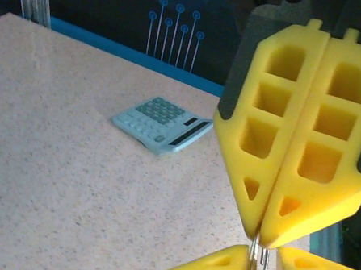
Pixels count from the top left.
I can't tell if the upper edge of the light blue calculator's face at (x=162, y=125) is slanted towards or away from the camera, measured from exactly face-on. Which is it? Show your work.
Normal (right, down, forward): (0.07, -0.79, -0.61)
Result: away
